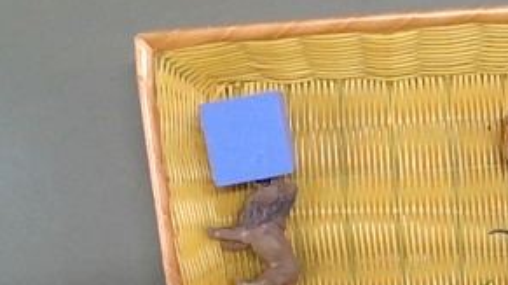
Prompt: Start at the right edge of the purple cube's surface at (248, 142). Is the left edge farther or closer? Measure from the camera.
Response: Farther.

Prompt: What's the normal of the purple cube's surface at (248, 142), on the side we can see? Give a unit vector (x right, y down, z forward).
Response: [-0.14, 0.01, -0.99]

